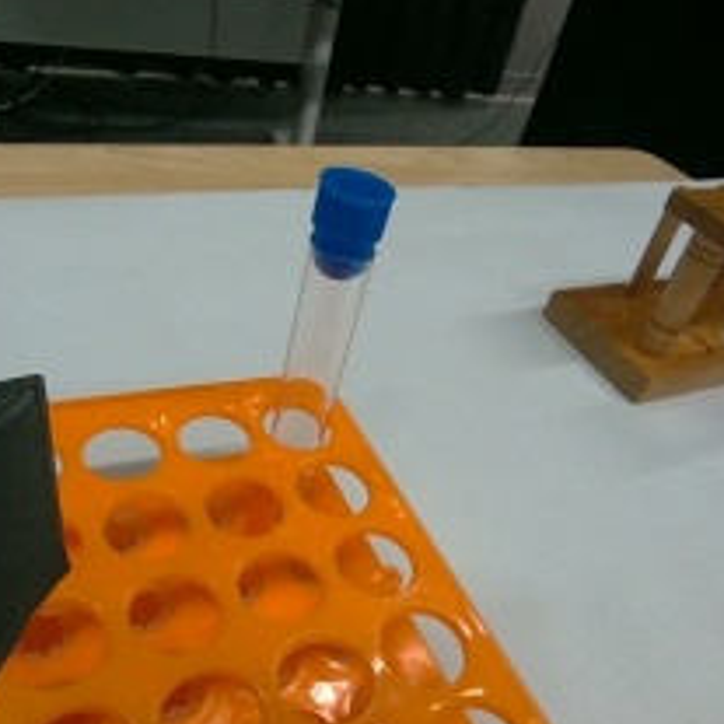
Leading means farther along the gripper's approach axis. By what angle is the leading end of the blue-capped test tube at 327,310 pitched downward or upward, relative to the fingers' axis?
69 deg down
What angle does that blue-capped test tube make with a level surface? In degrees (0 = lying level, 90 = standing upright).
90 deg
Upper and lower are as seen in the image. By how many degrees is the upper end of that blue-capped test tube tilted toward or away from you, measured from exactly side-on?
34 deg toward
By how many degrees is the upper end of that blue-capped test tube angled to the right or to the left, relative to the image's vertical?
14 deg right
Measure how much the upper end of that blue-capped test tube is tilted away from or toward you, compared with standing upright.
0 deg
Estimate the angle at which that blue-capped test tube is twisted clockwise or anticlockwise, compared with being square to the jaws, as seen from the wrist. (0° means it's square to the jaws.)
14 deg clockwise
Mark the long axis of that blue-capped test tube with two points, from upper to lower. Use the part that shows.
361,169 and 294,447
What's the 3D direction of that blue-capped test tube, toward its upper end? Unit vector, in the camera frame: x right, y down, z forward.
x=0.22, y=-0.78, z=-0.58
